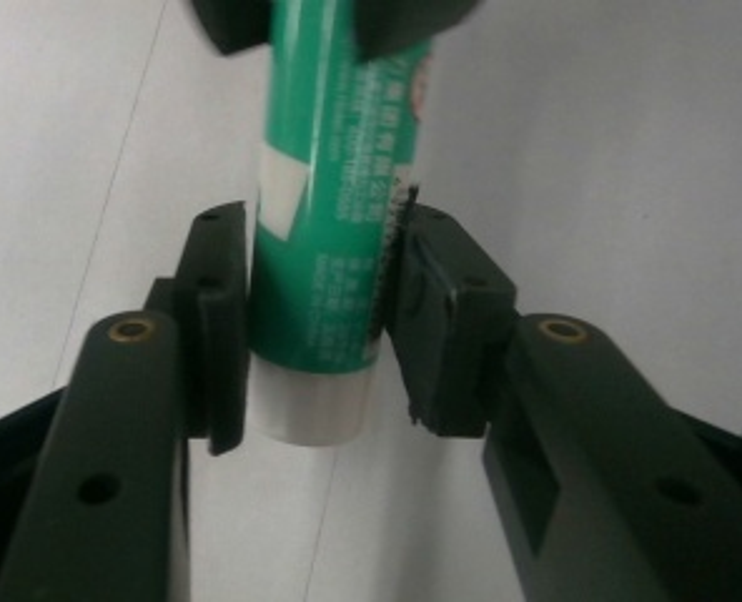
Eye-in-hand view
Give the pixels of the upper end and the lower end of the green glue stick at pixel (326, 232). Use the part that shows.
(356, 1) and (297, 442)
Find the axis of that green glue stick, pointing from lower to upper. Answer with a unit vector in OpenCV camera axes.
(0.16, -0.94, -0.29)
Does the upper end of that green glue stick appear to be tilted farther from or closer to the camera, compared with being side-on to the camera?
Closer.
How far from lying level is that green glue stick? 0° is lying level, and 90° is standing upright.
26 degrees.
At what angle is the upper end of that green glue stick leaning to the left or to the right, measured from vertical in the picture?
8 degrees right.
